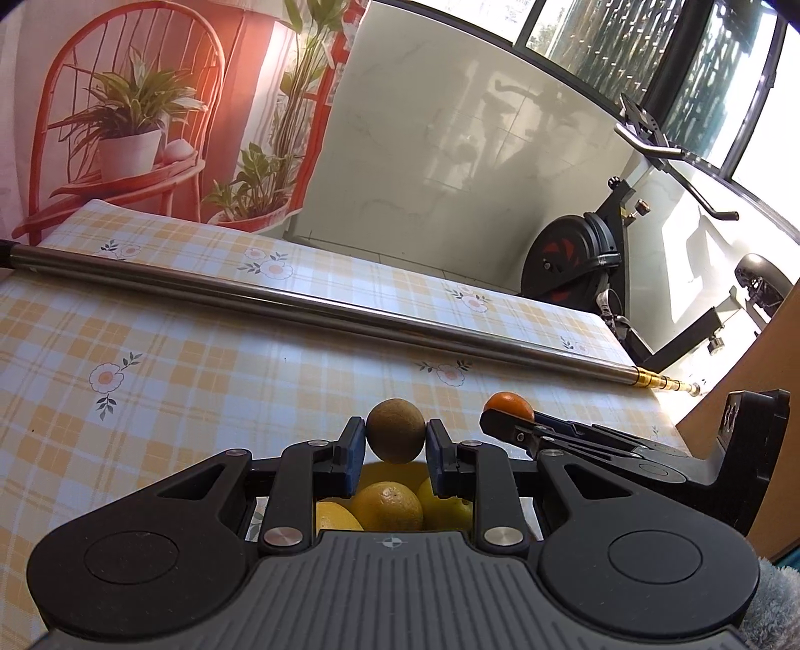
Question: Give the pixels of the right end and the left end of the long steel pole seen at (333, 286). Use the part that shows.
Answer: (653, 367) and (16, 228)

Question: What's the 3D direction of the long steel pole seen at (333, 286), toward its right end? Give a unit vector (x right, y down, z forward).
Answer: x=0.94, y=0.20, z=0.28

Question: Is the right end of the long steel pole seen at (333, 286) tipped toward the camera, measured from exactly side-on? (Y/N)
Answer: N

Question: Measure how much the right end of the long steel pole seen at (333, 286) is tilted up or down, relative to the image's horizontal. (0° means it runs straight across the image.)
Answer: 12° down

